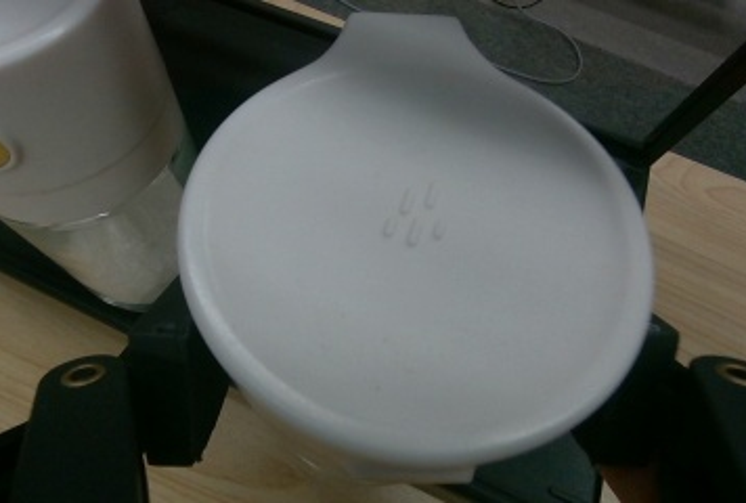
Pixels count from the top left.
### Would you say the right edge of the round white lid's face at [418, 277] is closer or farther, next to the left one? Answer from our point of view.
farther

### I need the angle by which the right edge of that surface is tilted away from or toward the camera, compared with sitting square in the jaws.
away by 1 degree

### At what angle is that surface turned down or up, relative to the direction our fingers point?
up by 42 degrees

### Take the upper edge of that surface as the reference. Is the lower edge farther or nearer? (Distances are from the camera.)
nearer

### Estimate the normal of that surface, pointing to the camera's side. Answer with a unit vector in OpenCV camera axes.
(0.09, -0.42, -0.90)

